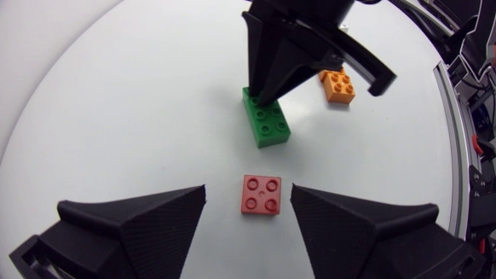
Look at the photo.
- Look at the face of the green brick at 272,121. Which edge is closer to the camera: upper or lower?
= The lower edge
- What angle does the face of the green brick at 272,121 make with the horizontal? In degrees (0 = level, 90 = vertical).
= 5 degrees
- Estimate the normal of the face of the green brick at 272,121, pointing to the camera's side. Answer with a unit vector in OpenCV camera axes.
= (0.01, -0.35, -0.94)
